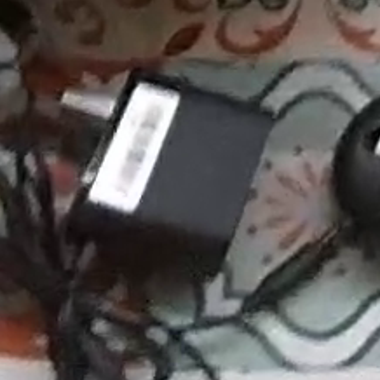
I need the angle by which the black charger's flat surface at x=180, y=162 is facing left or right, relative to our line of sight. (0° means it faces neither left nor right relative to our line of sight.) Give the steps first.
Normal (right, down, forward): x=0.15, y=-0.37, z=-0.92
Result: 9° right
